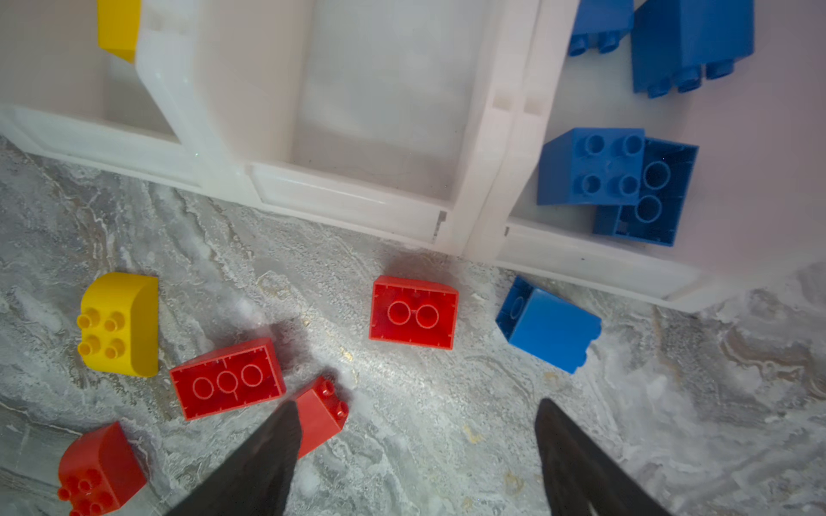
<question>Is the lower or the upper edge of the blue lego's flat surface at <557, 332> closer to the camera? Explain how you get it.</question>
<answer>Normal (right, down, forward): (-0.05, 0.12, -0.99)
Result: Upper</answer>
